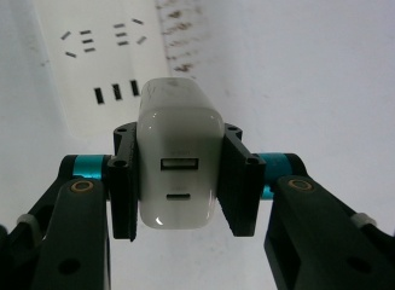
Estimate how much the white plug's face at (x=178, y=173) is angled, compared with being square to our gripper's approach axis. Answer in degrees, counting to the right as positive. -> 0
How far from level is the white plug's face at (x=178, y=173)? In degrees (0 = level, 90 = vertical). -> 12 deg
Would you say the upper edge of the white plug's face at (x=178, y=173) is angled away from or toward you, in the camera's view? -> Toward
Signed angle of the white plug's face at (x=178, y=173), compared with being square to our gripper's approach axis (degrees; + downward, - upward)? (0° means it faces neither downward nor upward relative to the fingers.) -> 1
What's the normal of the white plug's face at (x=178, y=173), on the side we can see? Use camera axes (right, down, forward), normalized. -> (0.18, 0.33, -0.93)
